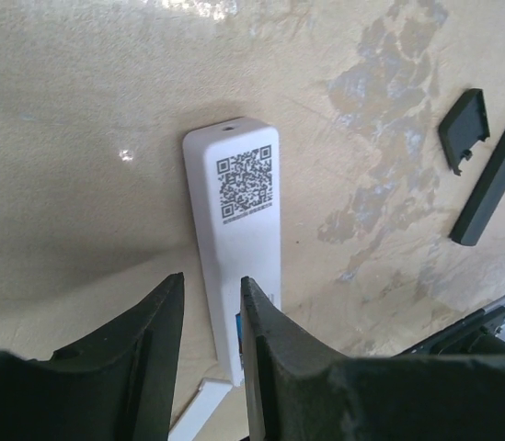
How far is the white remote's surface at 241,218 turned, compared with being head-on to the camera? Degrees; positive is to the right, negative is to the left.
37
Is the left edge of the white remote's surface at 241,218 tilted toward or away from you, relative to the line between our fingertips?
Toward.
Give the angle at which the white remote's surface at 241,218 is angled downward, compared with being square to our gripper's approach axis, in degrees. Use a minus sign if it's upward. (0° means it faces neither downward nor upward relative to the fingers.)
-18
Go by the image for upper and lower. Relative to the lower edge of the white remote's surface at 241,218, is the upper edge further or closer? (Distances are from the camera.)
Closer.
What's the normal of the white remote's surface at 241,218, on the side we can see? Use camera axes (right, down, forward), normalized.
[0.57, 0.42, -0.70]
